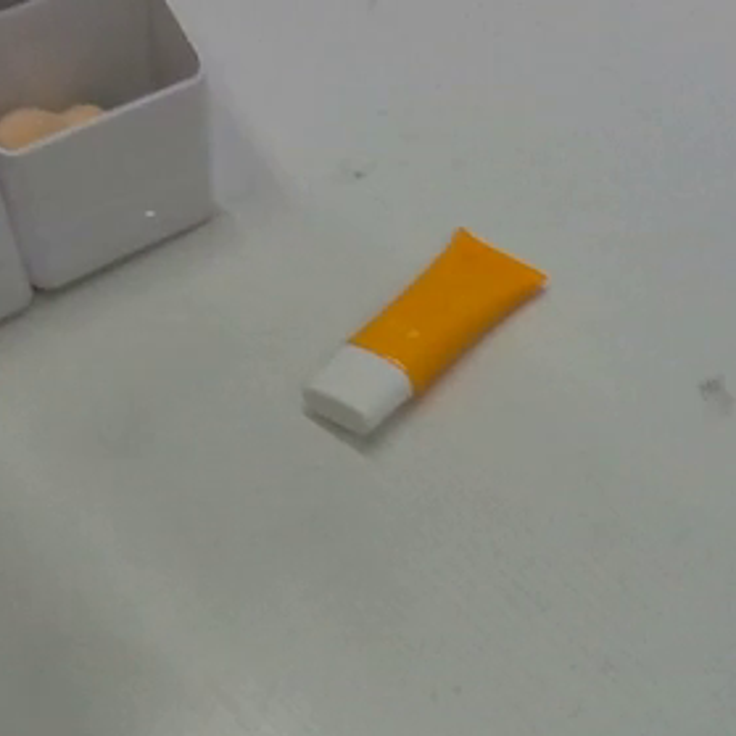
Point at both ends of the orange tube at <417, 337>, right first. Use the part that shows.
<516, 241> and <322, 427>

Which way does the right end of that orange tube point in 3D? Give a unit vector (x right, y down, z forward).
(0.59, -0.55, 0.59)

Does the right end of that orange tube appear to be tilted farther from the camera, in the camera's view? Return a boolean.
True

